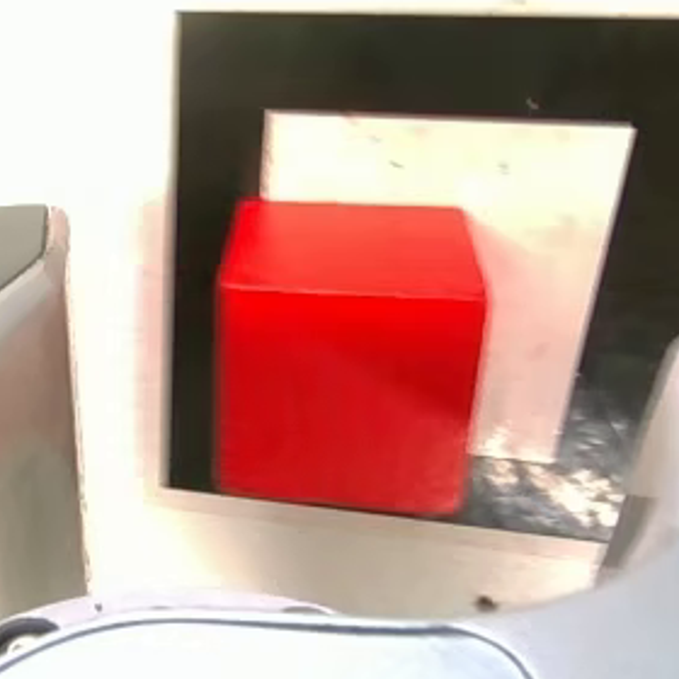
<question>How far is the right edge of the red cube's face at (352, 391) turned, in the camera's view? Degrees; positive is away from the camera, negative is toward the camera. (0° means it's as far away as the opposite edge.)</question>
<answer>1</answer>
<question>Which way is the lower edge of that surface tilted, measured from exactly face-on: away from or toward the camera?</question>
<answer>Away from the camera</answer>
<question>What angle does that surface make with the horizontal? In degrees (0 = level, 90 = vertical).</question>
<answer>1 degree</answer>
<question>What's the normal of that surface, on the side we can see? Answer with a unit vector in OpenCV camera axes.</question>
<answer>x=0.01, y=0.45, z=-0.89</answer>
